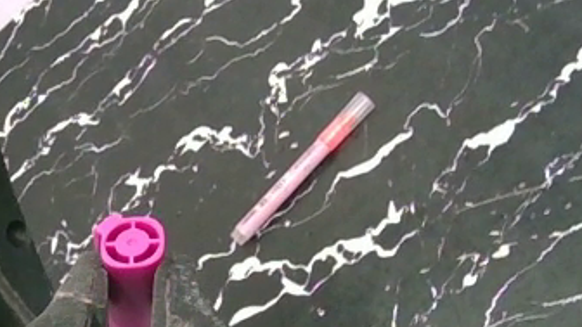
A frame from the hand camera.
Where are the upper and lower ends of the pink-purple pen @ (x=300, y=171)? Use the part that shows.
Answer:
(x=368, y=97) and (x=234, y=242)
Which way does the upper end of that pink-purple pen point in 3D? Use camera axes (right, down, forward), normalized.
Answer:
[0.67, -0.73, 0.08]
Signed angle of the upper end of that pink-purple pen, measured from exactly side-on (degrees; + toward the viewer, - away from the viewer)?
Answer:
-5
